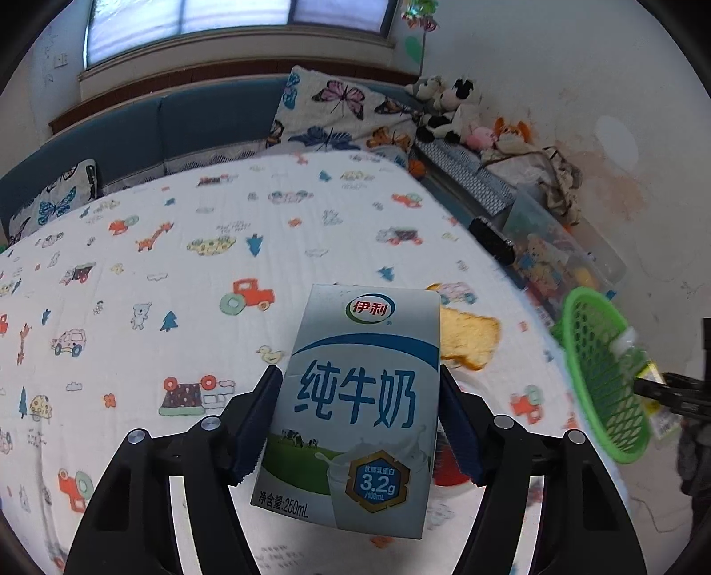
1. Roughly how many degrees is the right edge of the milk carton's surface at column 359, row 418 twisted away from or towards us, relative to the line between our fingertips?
towards by 5°
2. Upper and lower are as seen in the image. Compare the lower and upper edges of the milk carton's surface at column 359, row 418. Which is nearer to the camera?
lower
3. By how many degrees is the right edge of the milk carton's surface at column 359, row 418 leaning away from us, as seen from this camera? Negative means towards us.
-4
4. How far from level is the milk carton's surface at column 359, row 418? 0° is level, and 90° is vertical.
14°
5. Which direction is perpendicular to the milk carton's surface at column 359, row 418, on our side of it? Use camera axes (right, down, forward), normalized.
(-0.07, -0.66, -0.75)
